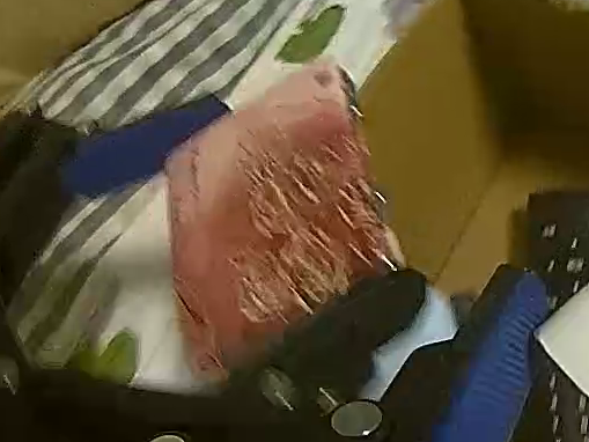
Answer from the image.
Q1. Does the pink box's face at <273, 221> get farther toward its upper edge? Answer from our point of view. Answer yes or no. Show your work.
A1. Normal (right, down, forward): (-0.52, -0.42, -0.75)
Result: Yes

